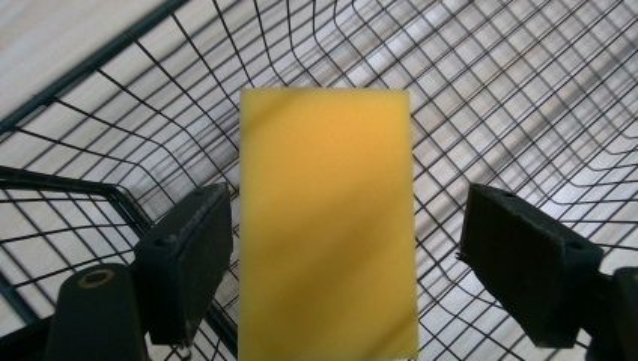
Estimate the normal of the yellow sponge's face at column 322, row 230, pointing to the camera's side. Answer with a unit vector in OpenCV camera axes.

x=0.06, y=-0.10, z=-0.99

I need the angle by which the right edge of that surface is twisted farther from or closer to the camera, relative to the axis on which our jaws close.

farther by 3 degrees

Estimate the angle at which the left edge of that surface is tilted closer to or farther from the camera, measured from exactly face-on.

closer by 4 degrees

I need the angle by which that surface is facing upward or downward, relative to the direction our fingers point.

up by 23 degrees

